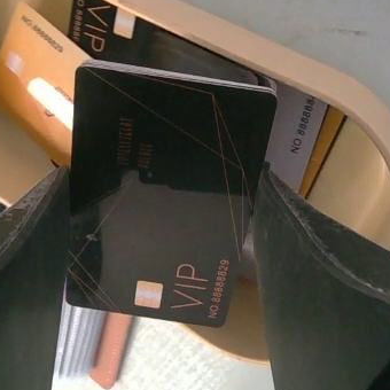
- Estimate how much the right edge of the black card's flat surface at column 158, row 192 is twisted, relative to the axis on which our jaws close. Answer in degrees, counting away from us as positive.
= -5
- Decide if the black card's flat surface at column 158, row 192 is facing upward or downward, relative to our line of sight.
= Down
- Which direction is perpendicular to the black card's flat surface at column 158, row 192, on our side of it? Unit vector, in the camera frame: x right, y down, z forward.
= [-0.04, 0.54, -0.84]
